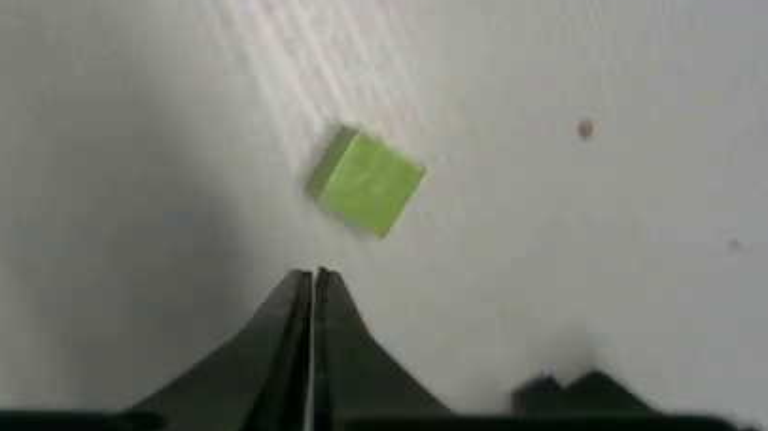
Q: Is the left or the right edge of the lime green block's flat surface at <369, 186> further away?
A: right
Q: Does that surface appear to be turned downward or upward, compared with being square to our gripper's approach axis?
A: up
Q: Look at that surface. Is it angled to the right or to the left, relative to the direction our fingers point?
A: right
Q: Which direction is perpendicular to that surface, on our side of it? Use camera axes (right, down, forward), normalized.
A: (0.19, 0.19, -0.96)
